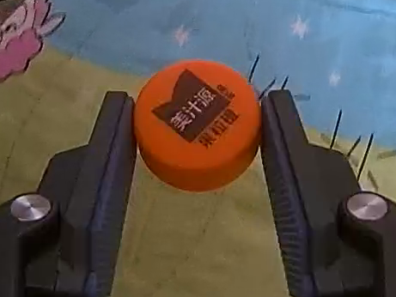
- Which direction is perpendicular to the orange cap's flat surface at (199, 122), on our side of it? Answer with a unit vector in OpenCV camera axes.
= (-0.05, -0.40, -0.91)
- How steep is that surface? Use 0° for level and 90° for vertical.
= 3°
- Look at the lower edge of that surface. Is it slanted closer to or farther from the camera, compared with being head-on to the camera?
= Closer
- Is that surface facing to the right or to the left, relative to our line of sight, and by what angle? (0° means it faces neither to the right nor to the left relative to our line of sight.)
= 3° left
